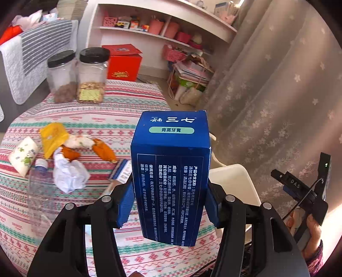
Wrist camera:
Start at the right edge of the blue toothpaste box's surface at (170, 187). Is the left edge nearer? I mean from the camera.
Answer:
no
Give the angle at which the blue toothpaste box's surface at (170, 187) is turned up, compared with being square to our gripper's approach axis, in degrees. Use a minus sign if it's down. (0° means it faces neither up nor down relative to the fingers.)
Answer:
5
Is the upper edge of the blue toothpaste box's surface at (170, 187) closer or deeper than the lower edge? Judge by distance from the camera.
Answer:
closer
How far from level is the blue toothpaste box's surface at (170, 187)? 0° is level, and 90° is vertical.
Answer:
57 deg
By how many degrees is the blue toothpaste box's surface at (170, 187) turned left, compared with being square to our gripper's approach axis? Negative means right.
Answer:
10
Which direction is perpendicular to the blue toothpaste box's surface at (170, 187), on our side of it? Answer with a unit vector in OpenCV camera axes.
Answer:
[-0.14, 0.16, -0.98]
